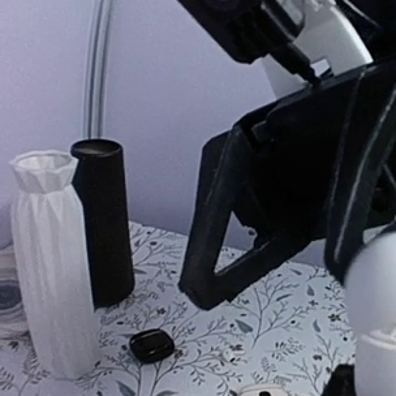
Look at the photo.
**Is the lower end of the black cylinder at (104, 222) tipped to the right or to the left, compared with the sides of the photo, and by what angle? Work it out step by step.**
Ends: lower (118, 304); upper (97, 139)
Result: right by 7°

